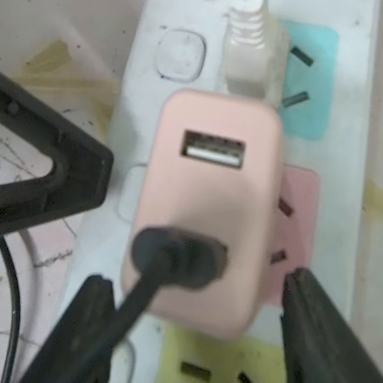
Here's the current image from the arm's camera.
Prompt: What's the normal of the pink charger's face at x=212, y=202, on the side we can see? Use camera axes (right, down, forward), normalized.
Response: [-0.15, -0.05, -0.99]

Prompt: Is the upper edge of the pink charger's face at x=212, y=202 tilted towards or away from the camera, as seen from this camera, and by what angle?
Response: Away by 1 degree

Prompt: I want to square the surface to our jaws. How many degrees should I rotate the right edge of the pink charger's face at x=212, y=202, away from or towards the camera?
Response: Turn it away from the camera by 9 degrees

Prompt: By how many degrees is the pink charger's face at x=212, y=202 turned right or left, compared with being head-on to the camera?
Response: Left by 6 degrees

